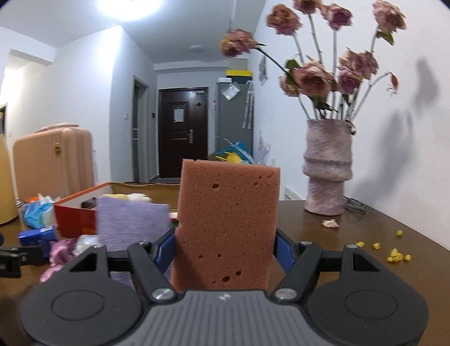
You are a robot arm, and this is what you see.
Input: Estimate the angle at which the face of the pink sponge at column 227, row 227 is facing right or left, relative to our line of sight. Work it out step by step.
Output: Normal (right, down, forward): x=-0.05, y=-0.18, z=-0.98
Result: 2 degrees left.
